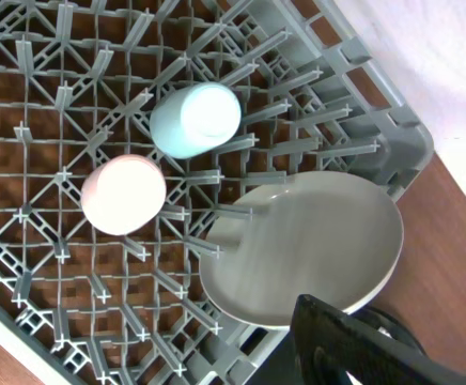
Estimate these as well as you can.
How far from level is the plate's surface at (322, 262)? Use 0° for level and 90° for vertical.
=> 86 degrees
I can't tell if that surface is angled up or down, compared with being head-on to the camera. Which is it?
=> up
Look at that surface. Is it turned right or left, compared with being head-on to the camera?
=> left
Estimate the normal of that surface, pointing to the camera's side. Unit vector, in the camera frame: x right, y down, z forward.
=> x=-0.62, y=-0.66, z=-0.42
